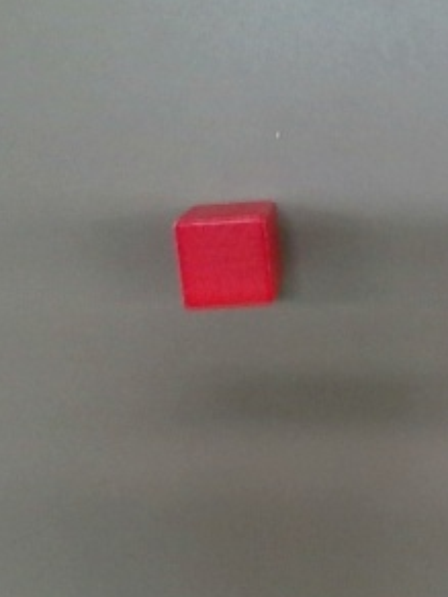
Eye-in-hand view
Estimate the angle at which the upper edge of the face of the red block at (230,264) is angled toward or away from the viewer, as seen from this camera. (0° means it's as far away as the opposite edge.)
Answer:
toward by 11°
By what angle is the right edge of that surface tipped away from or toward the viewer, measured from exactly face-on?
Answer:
toward by 8°
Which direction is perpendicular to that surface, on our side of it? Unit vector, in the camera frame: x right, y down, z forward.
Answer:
x=-0.14, y=0.23, z=-0.96
